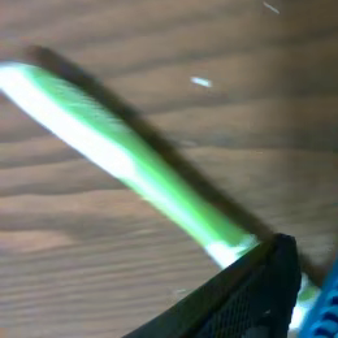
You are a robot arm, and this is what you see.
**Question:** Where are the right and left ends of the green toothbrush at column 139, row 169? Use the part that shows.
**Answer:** column 246, row 256 and column 6, row 62

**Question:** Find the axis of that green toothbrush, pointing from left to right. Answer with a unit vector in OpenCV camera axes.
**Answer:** x=0.69, y=0.64, z=-0.34

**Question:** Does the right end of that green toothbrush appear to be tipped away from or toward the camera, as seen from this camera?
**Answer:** Toward the camera

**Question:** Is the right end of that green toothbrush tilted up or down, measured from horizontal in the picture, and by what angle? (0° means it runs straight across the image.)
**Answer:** 39° down

